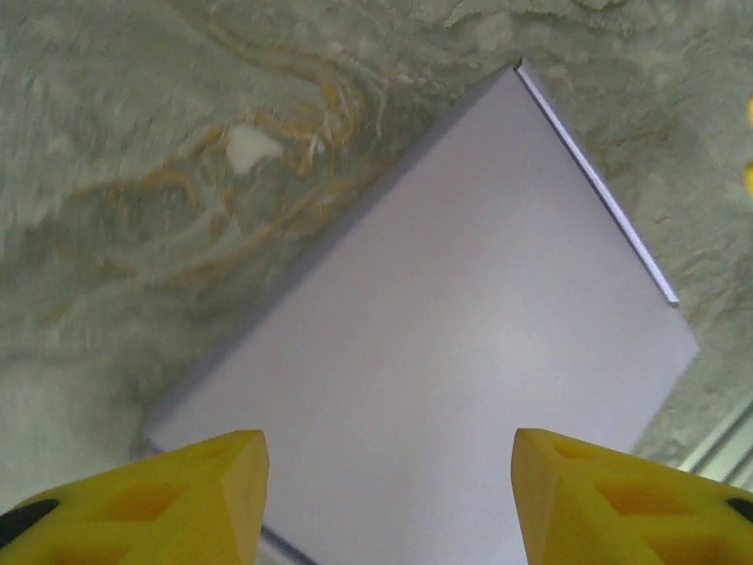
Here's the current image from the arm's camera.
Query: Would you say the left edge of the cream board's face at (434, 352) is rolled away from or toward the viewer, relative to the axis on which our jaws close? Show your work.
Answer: Normal (right, down, forward): x=0.35, y=0.06, z=-0.93
Line between the fingertips: x=1.00, y=0.00, z=-0.03
Result: Toward the viewer.
